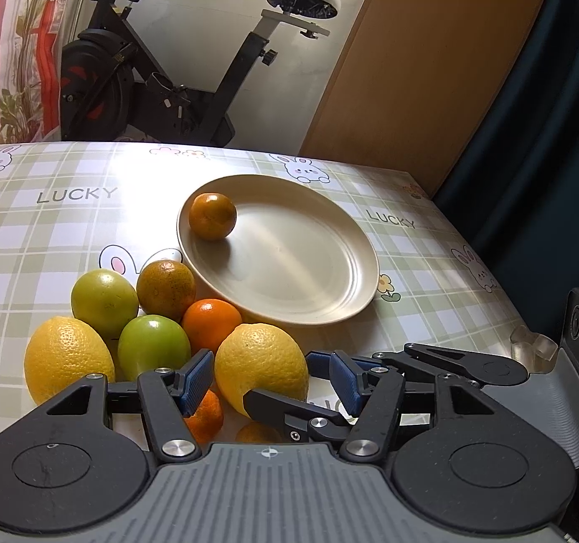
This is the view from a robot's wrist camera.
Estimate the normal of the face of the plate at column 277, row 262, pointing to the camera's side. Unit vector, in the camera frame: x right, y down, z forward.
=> (0.32, -0.64, -0.69)
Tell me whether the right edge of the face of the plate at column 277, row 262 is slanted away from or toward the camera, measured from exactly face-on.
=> away
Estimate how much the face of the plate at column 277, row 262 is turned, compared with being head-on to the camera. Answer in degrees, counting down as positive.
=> -44
